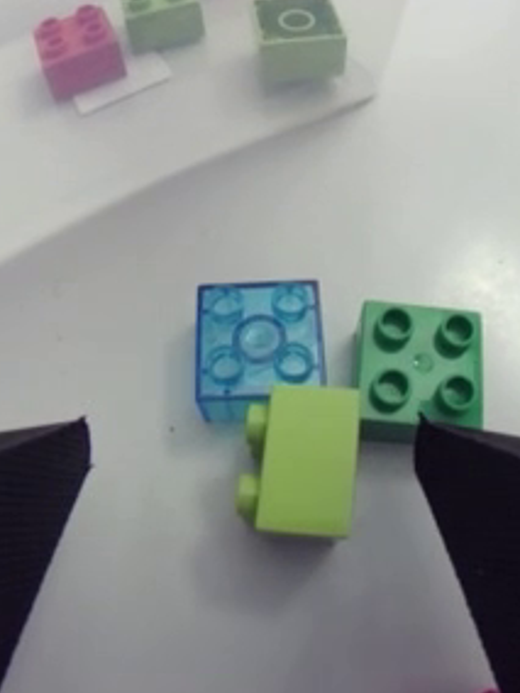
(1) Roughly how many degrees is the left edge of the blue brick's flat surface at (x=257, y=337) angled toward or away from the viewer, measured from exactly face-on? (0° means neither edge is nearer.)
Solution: 2° away from the viewer.
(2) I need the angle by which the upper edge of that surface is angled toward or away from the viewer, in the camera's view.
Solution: 22° away from the viewer.
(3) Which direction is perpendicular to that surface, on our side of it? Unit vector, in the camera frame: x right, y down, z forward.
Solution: [-0.03, -0.36, -0.93]
